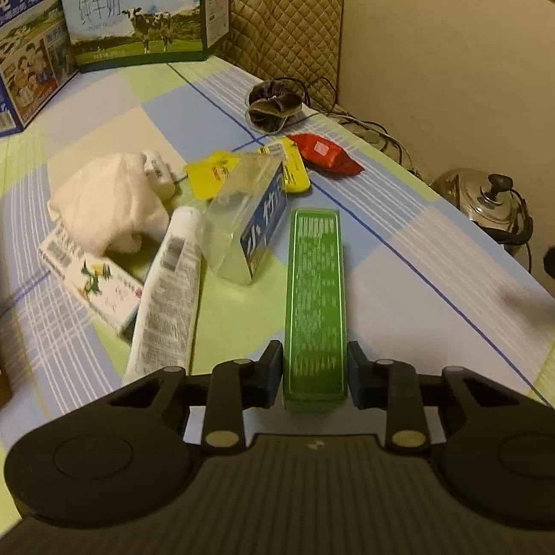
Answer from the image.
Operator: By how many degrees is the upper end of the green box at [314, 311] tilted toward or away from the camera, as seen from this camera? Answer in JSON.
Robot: {"direction": "away", "degrees": 27}
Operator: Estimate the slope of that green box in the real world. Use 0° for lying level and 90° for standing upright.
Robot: 2°.
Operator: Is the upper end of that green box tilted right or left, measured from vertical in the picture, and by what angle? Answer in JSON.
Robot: {"direction": "none", "degrees": 0}
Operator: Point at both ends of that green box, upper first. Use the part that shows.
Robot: [315, 208] and [313, 412]
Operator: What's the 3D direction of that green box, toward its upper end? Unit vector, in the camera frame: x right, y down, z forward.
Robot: x=0.06, y=-0.87, z=0.49
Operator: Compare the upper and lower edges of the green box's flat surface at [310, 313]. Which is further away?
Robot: Upper.
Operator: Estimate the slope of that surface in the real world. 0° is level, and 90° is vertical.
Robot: 3°.
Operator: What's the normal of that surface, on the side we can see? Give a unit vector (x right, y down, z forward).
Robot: x=-0.04, y=-0.49, z=-0.87
